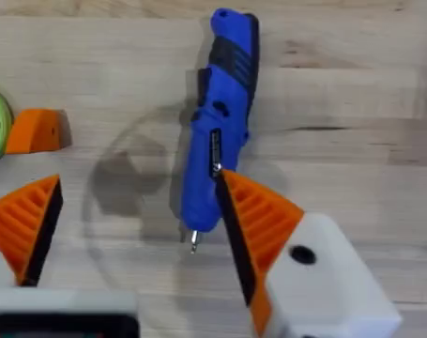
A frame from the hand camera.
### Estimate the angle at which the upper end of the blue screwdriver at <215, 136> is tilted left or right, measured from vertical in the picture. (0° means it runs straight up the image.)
13 degrees right.

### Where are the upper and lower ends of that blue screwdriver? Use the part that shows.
<245, 10> and <187, 251>

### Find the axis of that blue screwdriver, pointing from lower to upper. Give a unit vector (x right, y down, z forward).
[0.23, -0.97, 0.00]

